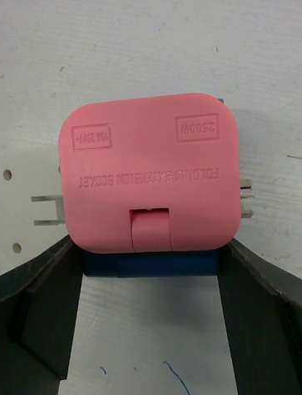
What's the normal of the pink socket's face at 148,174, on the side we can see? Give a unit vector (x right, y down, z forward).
[-0.14, 0.07, -0.99]
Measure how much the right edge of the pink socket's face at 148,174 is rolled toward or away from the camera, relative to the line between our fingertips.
toward by 7°
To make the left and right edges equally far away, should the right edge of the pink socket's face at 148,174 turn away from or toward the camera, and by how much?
turn it away from the camera by 8°
